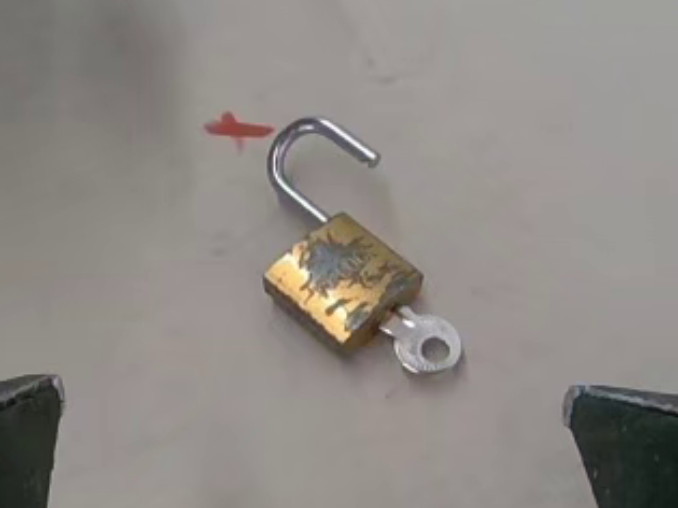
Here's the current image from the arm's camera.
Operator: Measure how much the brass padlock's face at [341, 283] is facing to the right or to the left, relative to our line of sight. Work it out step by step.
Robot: Normal (right, down, forward): x=0.04, y=-0.54, z=-0.84
Result: To the right by 3°
